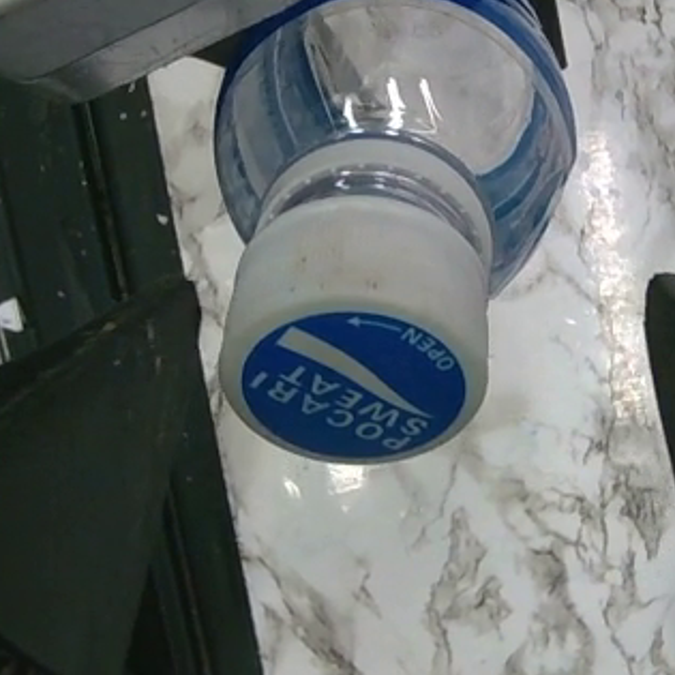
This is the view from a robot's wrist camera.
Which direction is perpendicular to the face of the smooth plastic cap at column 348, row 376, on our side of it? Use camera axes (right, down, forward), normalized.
x=-0.09, y=0.73, z=-0.68
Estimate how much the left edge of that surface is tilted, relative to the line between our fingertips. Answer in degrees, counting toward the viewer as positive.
0
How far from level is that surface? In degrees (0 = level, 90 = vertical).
26°
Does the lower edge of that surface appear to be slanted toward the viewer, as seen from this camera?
no
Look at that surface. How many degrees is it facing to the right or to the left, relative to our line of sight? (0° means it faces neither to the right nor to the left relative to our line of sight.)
to the left by 7°
